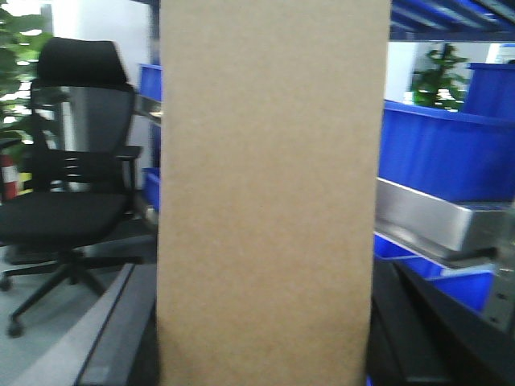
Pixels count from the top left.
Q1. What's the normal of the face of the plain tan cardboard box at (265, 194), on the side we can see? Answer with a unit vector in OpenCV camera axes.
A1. x=0.02, y=0.09, z=-1.00

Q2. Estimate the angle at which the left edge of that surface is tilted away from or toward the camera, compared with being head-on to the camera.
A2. Toward the camera by 3 degrees.

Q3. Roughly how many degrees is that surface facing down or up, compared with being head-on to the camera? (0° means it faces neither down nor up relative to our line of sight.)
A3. Down by 5 degrees.

